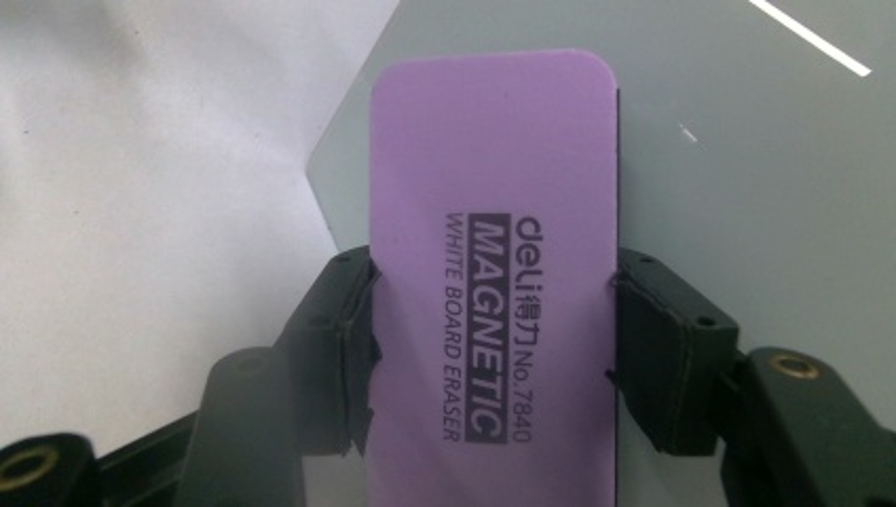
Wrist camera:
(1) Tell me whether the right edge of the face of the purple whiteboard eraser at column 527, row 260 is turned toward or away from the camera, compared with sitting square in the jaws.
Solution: Toward.
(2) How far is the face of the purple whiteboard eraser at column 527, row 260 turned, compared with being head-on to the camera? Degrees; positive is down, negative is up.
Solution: -5
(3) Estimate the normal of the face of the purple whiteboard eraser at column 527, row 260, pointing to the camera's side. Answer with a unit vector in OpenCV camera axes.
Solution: [-0.17, -0.11, -0.98]
